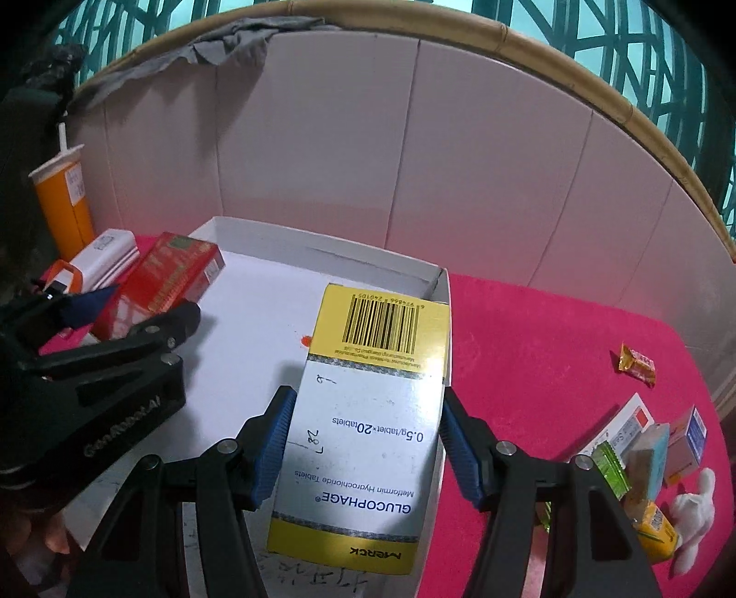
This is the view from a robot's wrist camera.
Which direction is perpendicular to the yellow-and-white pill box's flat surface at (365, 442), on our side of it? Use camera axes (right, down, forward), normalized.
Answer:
x=0.03, y=-0.52, z=-0.86
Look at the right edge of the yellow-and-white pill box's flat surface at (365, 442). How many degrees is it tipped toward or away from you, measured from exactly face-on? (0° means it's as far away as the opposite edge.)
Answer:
Away by 1°.
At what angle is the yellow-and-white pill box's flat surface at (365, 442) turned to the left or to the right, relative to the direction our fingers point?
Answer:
Right by 1°.
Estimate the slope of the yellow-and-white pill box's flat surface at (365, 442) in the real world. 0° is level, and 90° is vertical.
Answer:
19°.
